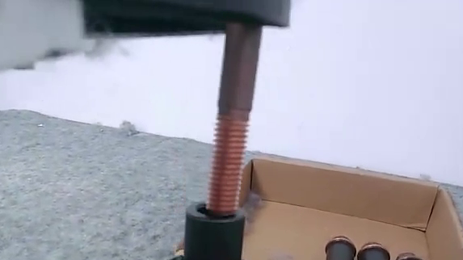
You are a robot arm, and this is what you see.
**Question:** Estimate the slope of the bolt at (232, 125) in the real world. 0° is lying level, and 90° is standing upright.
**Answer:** 75°

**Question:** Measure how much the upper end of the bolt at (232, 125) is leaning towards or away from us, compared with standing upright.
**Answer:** away by 14°

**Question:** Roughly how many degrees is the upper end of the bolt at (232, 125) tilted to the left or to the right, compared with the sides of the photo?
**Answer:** right by 7°

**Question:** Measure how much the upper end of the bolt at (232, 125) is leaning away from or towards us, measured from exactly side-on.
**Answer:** towards by 4°

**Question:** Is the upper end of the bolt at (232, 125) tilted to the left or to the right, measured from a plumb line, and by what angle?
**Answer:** right by 6°

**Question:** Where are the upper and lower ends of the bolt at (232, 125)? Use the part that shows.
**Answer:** (245, 24) and (220, 216)

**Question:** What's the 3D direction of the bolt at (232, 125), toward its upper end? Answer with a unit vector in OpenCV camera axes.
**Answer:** (0.13, -0.99, -0.08)

